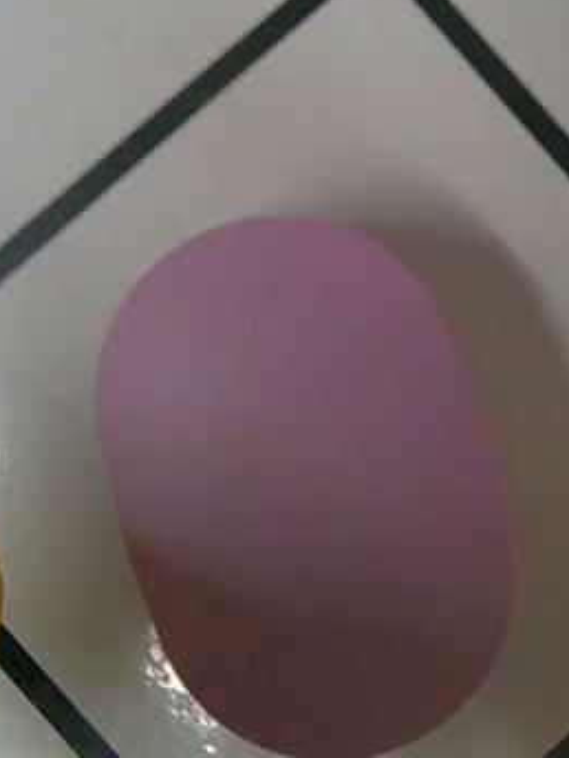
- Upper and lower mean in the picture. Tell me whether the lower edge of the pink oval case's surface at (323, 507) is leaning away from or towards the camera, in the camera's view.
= Away from the camera.
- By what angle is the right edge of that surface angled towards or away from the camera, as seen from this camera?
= Towards the camera by 3 deg.
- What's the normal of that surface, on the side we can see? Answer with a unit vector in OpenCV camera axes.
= (-0.09, 0.15, -0.98)
